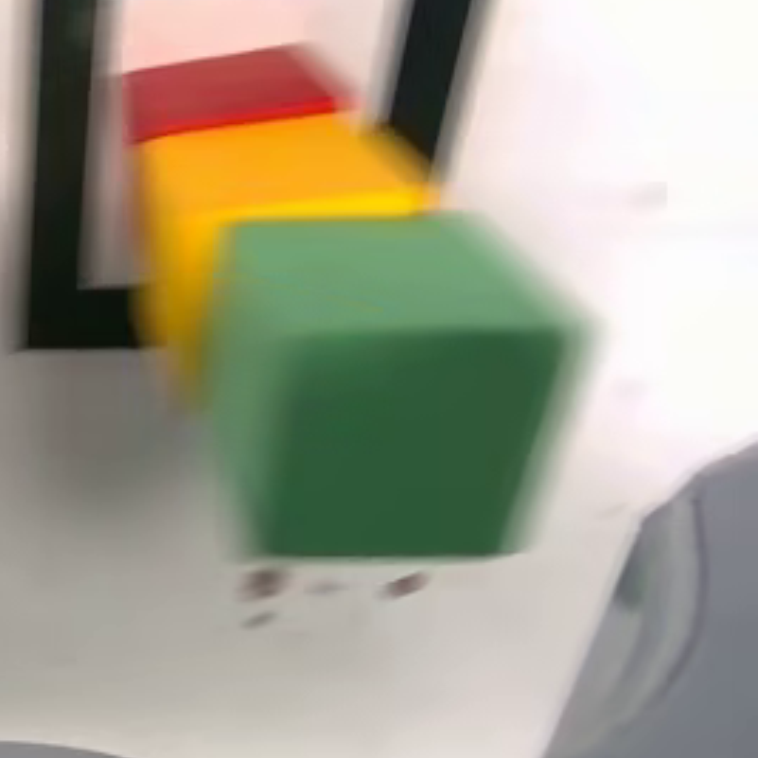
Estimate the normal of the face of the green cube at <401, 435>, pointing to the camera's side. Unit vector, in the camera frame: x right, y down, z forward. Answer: [0.29, 0.47, -0.83]
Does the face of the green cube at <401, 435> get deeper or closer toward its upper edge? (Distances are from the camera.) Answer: closer
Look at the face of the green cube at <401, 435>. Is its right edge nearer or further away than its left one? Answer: further away
